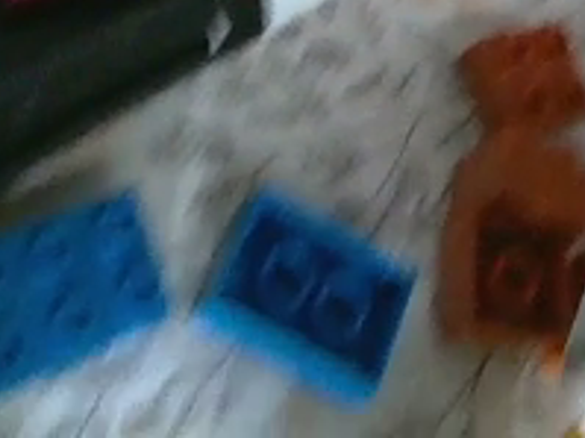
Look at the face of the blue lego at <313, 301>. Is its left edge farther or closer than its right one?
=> Closer
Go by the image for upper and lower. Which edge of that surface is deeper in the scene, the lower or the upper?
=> Upper
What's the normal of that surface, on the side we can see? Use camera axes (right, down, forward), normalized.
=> x=0.35, y=-0.21, z=-0.91
